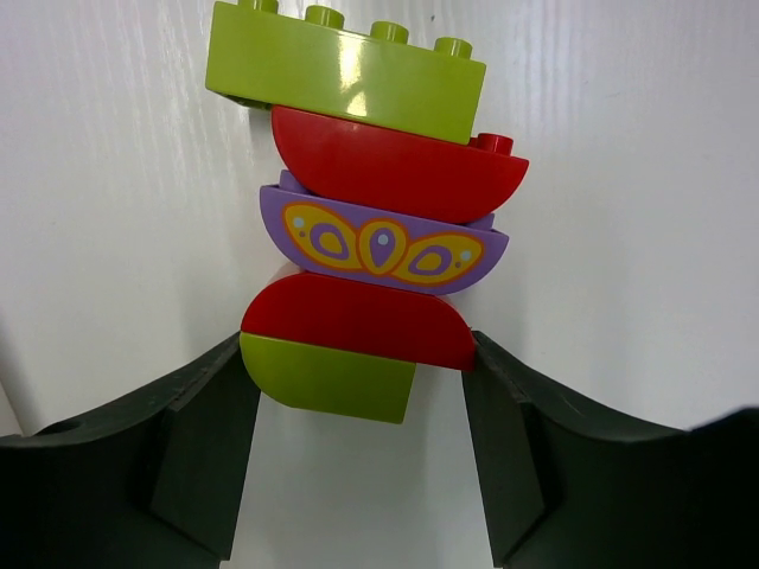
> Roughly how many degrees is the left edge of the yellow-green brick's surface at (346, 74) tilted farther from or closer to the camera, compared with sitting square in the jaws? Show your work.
Normal (right, down, forward): x=0.03, y=0.23, z=-0.97
Line between the fingertips: x=1.00, y=-0.01, z=-0.01
Result: 2 degrees closer to the camera
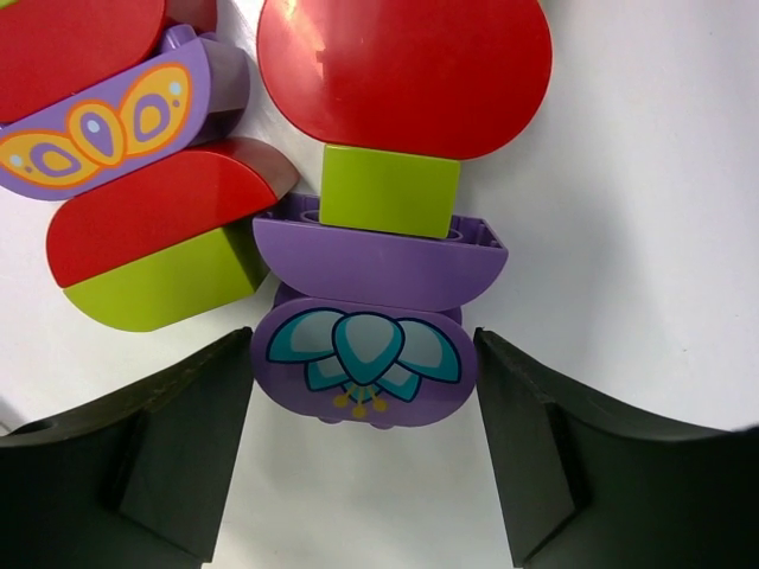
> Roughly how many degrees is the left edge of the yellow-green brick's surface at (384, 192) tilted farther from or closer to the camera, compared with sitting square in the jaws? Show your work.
Normal (right, down, forward): x=-0.02, y=0.38, z=-0.93
Line between the fingertips: x=1.00, y=-0.01, z=-0.01
Result: 1 degree farther from the camera
